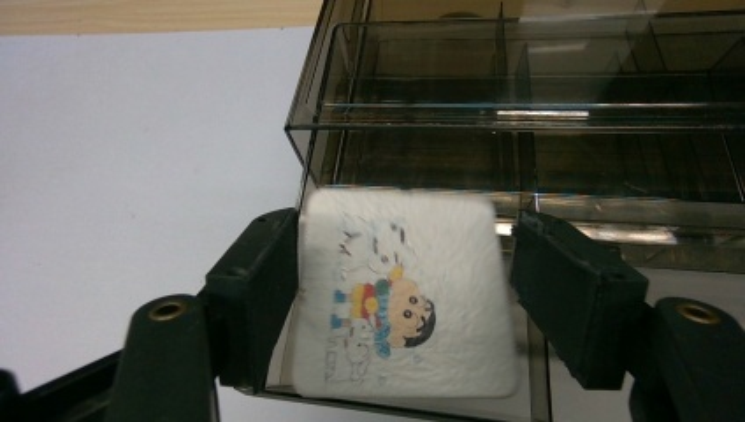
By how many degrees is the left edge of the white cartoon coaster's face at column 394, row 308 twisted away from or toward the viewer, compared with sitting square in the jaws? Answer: 0°.
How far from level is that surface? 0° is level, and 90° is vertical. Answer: 12°.
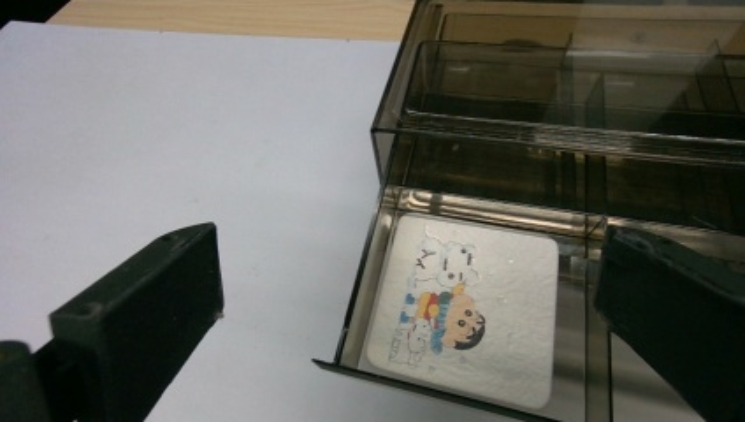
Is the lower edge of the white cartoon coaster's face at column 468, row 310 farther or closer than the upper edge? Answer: Closer.
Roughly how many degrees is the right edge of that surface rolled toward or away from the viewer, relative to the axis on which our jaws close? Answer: 8° toward the viewer.
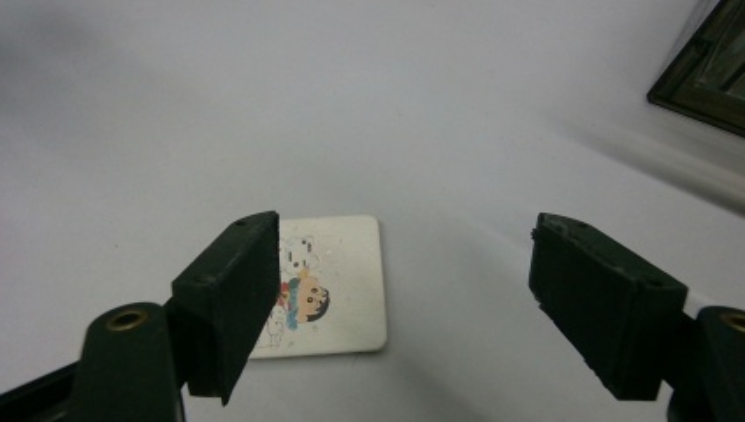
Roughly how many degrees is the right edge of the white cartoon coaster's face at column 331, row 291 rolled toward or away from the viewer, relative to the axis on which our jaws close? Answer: 0°.
